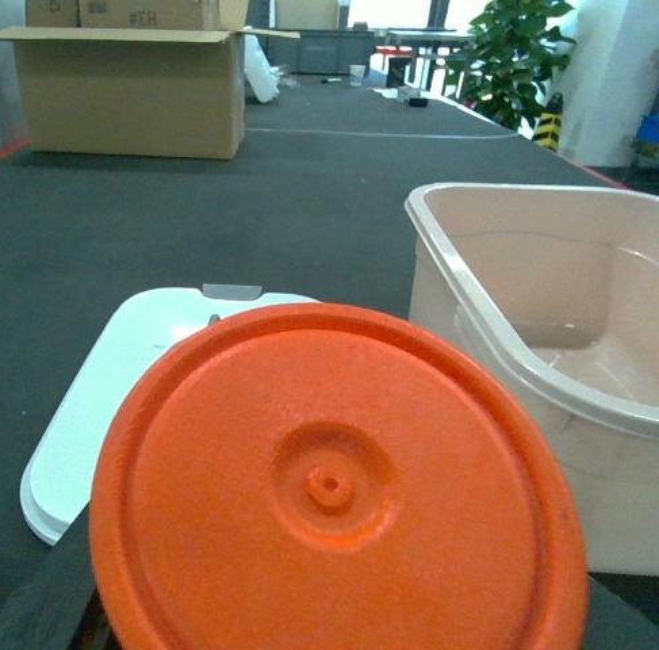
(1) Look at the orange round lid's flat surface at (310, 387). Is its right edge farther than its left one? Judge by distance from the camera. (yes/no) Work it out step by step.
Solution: Normal (right, down, forward): (0.18, -0.24, -0.95)
Result: yes
